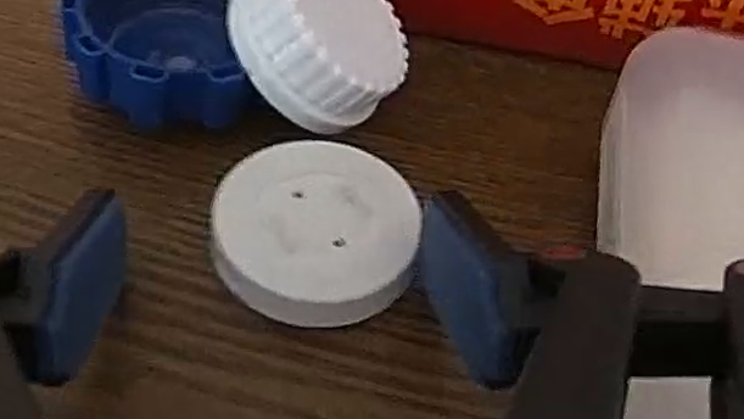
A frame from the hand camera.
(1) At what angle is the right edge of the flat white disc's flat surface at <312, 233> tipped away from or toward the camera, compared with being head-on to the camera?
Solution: away by 2°
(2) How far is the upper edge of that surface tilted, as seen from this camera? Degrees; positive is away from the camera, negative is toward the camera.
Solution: 34
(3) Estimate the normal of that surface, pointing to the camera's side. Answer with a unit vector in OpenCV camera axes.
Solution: [0.08, -0.58, -0.81]
